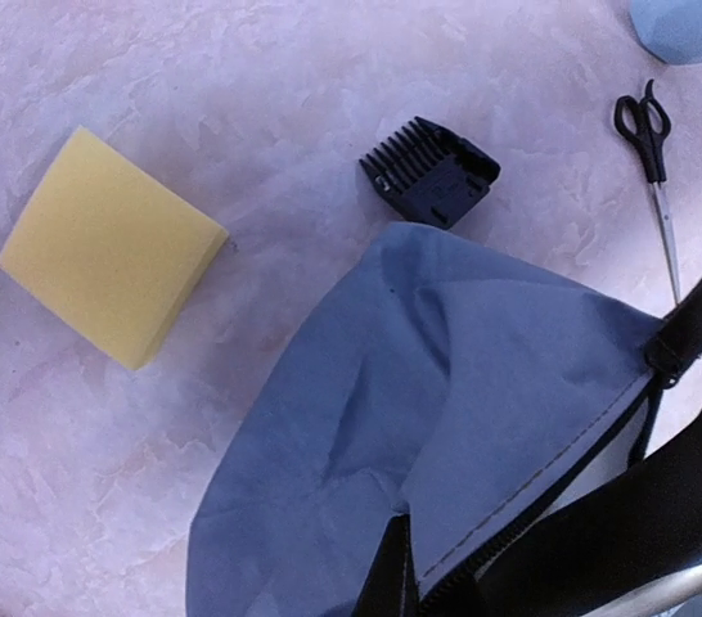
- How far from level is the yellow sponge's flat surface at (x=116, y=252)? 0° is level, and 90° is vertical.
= 1°
